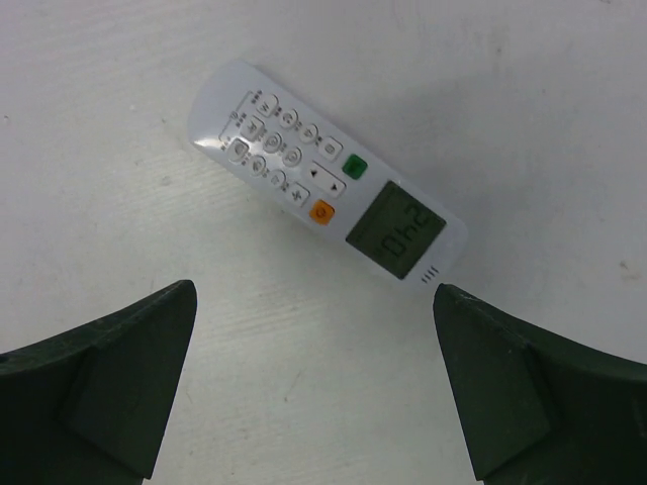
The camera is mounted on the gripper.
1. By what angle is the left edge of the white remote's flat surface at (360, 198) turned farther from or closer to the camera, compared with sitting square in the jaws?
0°.
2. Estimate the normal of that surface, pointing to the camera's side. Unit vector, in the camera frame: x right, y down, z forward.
[0.02, 0.22, -0.98]
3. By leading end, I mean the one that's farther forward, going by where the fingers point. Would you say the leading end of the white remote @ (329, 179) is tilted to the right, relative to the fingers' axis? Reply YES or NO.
NO
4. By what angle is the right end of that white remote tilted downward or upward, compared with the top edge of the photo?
36° downward.
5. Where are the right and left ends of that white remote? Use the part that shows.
(448, 267) and (203, 86)
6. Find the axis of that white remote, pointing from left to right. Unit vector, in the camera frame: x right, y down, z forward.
[0.81, 0.57, 0.14]
